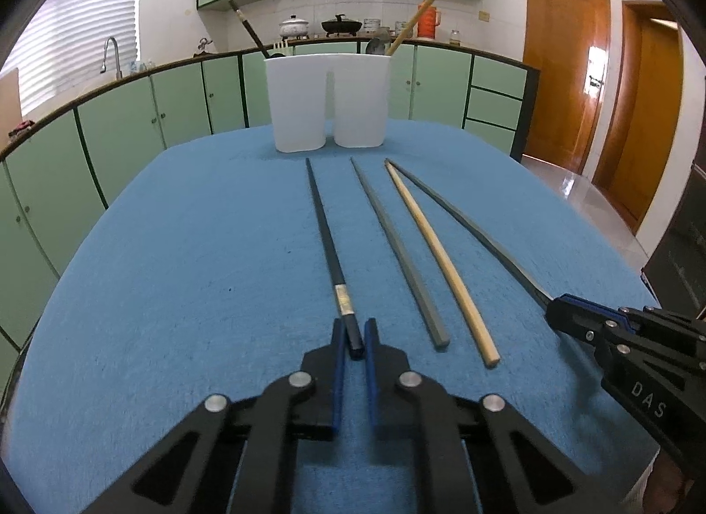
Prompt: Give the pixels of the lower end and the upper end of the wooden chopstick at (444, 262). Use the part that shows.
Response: (495, 366) and (384, 162)

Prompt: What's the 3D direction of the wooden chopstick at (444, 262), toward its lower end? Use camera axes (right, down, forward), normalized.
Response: x=0.14, y=0.66, z=-0.74

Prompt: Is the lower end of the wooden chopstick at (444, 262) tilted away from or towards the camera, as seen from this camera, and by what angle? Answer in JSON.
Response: {"direction": "towards", "degrees": 49}

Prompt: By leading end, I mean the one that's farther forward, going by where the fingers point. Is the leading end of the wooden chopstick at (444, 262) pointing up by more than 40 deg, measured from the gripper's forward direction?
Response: No.

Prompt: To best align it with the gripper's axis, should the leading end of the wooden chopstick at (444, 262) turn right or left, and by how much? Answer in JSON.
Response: {"turn": "right", "degrees": 9}

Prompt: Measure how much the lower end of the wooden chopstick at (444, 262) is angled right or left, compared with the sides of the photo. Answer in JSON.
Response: {"direction": "right", "degrees": 29}

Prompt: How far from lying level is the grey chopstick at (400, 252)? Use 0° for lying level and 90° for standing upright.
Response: 1 deg.

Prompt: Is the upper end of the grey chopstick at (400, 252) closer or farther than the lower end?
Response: Farther.

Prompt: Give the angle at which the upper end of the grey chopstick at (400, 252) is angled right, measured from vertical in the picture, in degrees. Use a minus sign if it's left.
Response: -26

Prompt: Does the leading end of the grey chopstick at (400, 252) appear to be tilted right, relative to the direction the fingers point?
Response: No.

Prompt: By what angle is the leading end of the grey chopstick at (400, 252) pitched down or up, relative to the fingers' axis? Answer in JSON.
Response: {"direction": "up", "degrees": 27}

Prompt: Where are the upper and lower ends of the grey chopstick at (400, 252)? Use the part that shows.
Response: (350, 157) and (445, 348)

